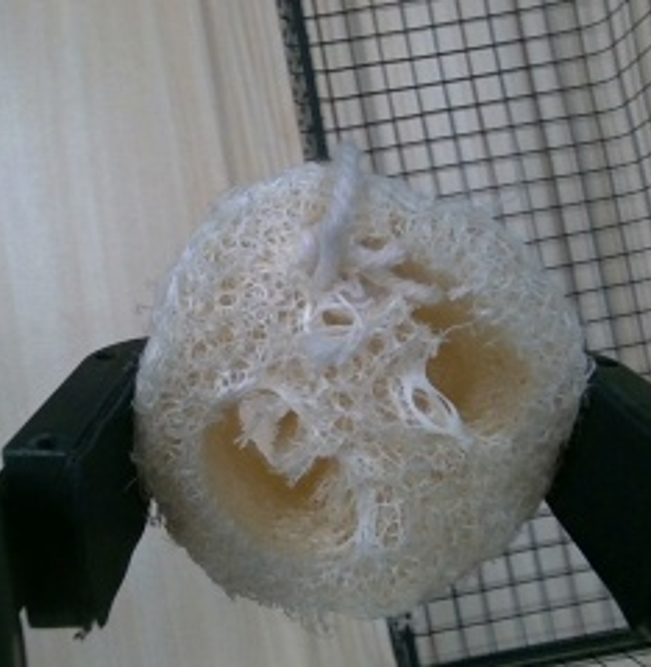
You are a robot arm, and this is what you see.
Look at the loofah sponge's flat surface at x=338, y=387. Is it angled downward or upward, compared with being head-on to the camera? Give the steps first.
Normal (right, down, forward): x=0.07, y=0.17, z=-0.98
Result: down
